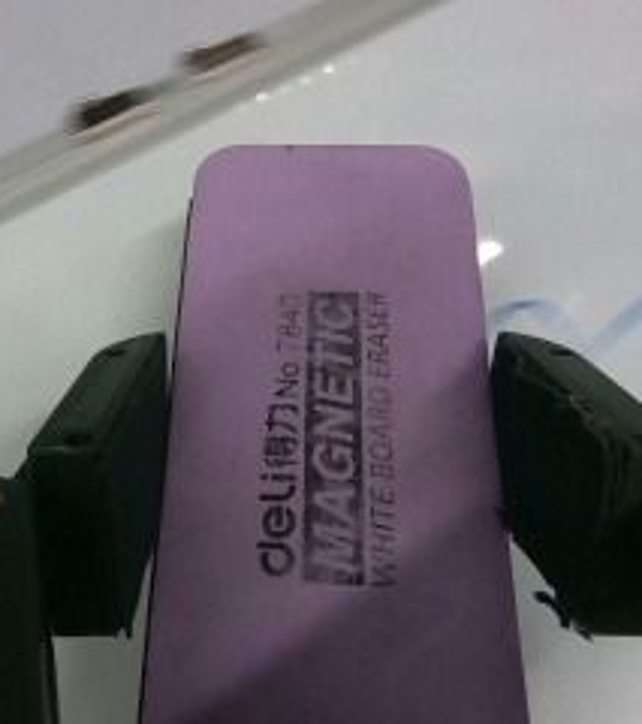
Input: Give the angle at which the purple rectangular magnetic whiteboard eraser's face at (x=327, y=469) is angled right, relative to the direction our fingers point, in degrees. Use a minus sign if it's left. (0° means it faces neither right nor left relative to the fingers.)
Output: -3
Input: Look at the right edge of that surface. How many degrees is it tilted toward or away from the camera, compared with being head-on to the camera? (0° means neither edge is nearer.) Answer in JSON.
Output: {"direction": "away", "degrees": 3}
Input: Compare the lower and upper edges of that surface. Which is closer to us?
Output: Lower.
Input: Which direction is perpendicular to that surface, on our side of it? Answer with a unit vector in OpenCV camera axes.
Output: [0.04, -0.41, -0.91]
